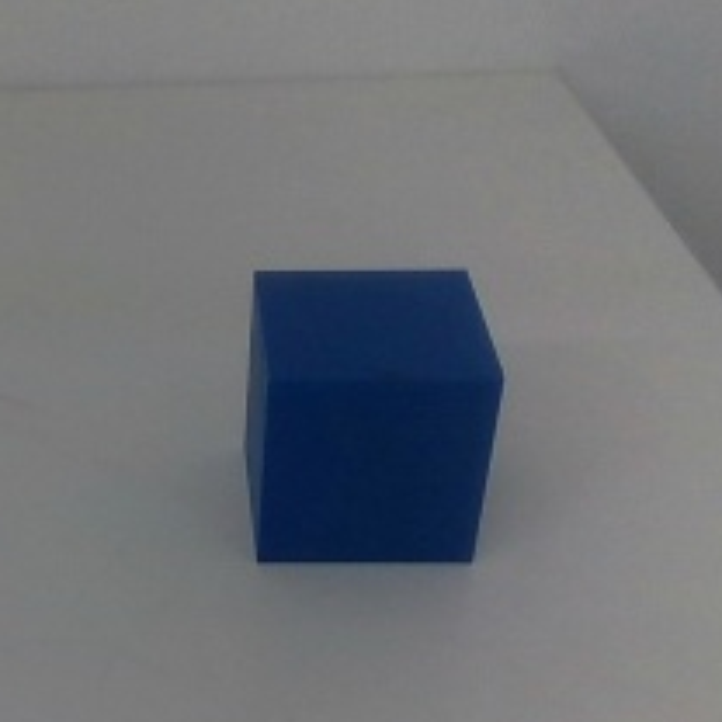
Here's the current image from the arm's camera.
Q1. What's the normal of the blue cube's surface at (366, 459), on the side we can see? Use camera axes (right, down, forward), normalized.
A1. (0.15, 0.50, -0.85)

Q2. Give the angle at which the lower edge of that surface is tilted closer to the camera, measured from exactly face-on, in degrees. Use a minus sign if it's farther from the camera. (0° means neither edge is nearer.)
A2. -34

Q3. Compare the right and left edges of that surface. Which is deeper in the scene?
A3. Right.

